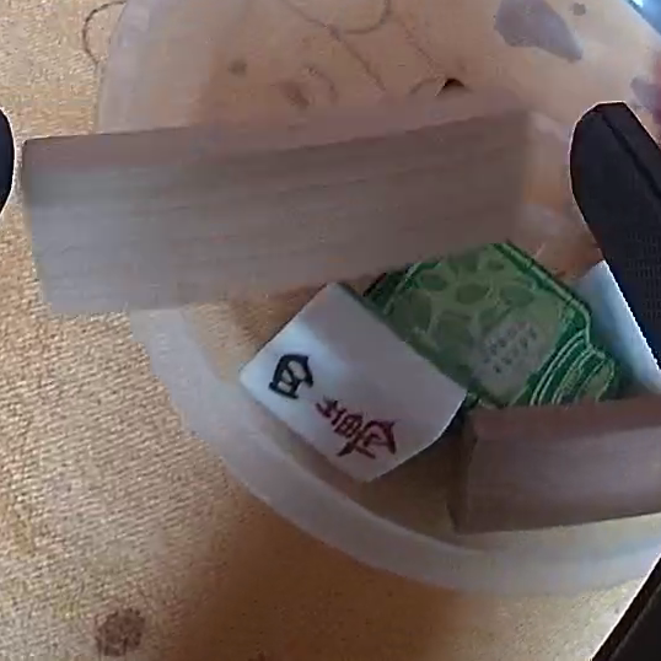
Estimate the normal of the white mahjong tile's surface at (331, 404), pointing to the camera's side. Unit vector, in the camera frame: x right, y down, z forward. (-0.43, 0.45, -0.78)
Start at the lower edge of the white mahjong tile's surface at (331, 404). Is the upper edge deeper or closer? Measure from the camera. Closer
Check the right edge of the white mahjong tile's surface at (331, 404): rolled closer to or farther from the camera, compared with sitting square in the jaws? Closer to the camera
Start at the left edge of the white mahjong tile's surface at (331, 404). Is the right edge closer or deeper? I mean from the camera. Closer
